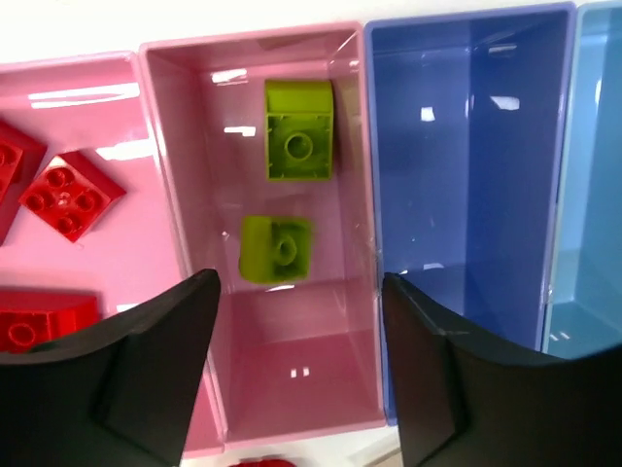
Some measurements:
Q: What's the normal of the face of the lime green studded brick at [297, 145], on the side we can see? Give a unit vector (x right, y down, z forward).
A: (0.03, 0.30, -0.95)
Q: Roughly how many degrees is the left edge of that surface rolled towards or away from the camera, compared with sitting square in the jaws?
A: 2 degrees towards the camera
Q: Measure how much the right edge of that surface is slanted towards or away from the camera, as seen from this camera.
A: 0 degrees
